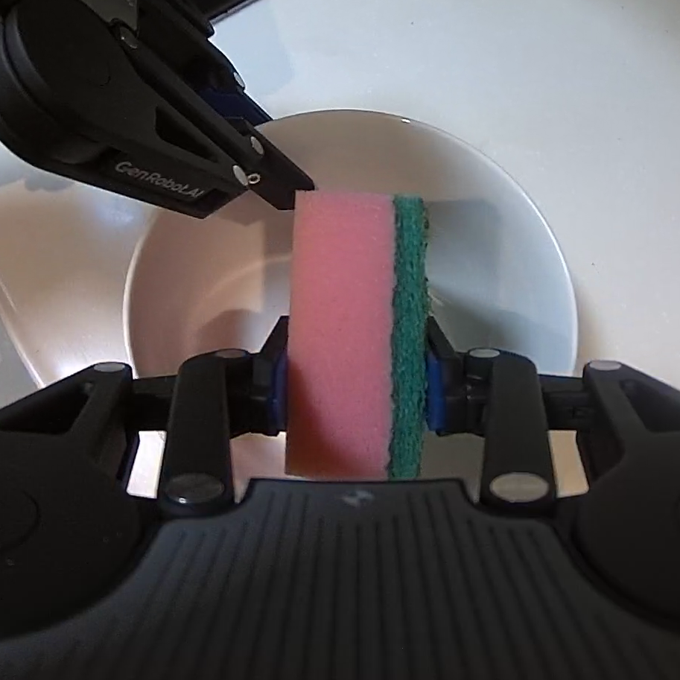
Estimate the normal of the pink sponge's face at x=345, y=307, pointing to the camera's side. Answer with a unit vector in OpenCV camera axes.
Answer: (-0.04, -0.06, -1.00)
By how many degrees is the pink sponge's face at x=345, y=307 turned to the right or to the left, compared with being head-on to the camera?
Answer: 1° left.
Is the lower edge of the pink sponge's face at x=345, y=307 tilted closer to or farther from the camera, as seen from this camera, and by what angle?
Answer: 7° closer.
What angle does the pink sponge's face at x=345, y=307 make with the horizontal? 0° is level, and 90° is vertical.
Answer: 12°.
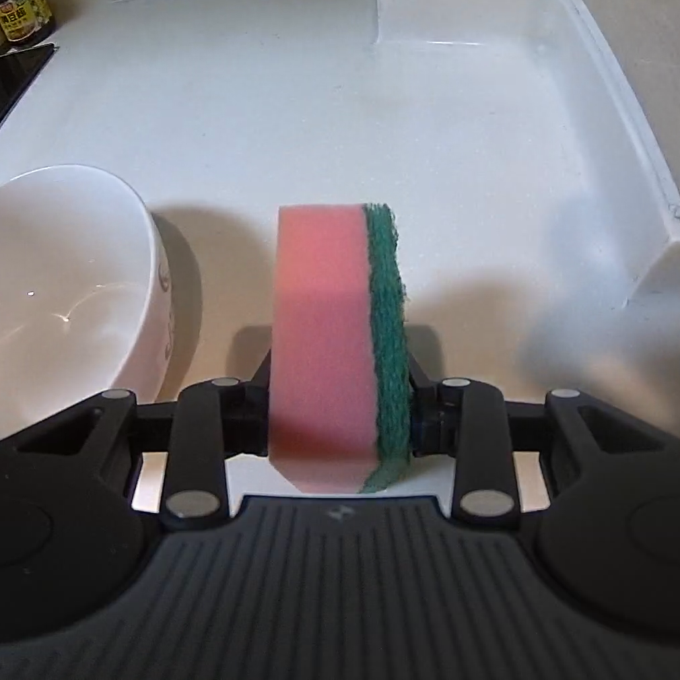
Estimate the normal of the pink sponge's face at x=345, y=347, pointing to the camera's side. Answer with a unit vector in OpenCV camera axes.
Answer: (0.00, -0.28, -0.96)
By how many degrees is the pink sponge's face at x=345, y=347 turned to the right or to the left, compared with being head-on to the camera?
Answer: 1° right.
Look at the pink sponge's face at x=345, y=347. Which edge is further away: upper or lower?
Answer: Upper.
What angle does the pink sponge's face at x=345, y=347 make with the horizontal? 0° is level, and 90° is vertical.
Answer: 10°.
